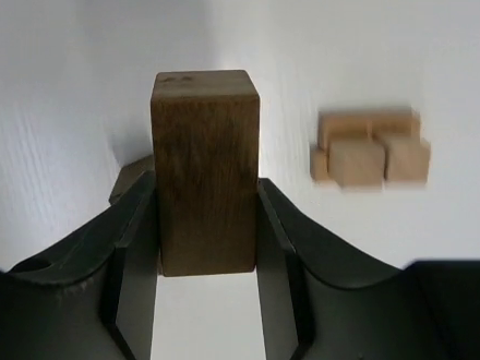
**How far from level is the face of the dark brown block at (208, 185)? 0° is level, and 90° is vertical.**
6 degrees

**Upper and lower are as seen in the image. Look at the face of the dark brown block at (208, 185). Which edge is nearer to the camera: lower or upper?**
The upper edge

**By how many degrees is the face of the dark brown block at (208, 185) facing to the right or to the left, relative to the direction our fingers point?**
To the right by 2 degrees

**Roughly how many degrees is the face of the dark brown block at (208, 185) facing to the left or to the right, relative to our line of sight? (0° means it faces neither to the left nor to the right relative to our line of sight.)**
To the right by 2 degrees

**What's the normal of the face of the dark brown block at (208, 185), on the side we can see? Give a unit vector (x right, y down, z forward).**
[0.09, 0.45, -0.89]

